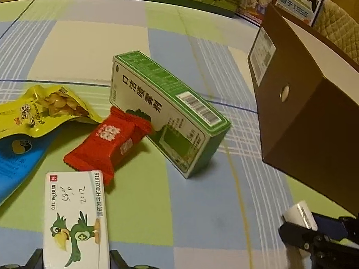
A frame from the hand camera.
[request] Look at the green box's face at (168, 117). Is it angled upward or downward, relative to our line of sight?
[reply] Down
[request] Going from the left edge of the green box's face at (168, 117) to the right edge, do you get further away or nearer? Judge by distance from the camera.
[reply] Nearer
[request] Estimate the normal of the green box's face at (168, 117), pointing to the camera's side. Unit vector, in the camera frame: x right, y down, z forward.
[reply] (-0.65, 0.33, -0.68)
